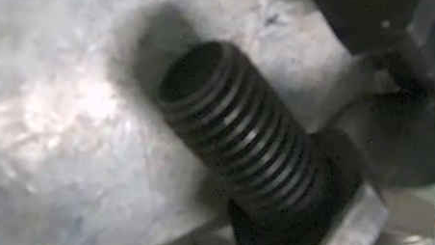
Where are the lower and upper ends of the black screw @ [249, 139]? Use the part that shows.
[319, 223] and [181, 56]
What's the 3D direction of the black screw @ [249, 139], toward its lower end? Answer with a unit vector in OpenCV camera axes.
(0.57, 0.63, 0.53)
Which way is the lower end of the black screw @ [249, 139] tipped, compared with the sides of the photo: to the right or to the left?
Right
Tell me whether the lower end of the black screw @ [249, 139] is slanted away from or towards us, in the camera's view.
Away
